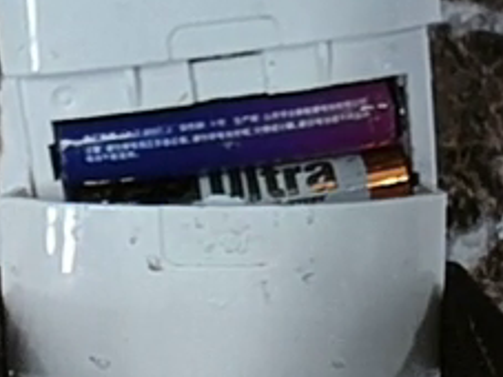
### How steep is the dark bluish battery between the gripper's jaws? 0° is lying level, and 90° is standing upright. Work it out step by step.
Ends: left (57, 159); right (397, 108)
Axis, right to left (right, down, forward): x=-0.99, y=0.16, z=-0.06
Up: x=0.10, y=0.33, z=-0.94
Result: 0°

